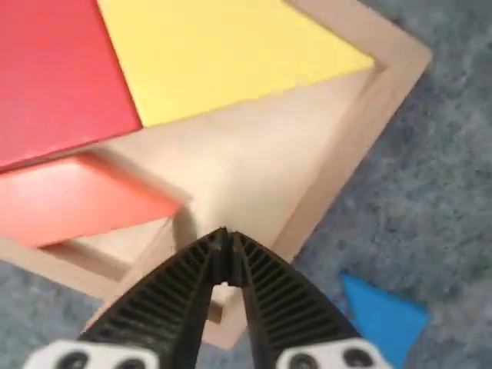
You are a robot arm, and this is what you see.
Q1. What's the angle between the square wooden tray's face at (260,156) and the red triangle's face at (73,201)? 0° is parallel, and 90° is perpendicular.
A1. 4 degrees.

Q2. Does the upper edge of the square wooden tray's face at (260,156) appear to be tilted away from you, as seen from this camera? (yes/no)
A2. No.

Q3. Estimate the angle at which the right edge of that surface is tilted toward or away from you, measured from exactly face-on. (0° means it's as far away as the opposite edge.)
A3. 0 degrees.

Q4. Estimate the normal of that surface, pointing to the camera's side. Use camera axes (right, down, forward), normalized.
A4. x=-0.05, y=0.35, z=-0.94

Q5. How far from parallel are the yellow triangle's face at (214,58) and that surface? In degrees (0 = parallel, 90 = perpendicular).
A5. 5 degrees.

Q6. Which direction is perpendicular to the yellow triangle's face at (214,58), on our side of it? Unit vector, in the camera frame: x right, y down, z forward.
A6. x=0.03, y=0.29, z=-0.96

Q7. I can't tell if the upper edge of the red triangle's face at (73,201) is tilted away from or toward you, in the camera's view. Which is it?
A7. Toward.

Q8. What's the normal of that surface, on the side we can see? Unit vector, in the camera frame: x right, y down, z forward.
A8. x=0.00, y=0.30, z=-0.95

